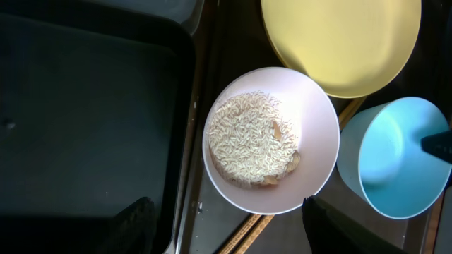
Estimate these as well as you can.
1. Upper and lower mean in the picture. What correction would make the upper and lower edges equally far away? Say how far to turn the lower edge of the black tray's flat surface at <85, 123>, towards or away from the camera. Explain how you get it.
Normal (right, down, forward): (0.24, 0.06, -0.97)
Result: Turn it 3° towards the camera
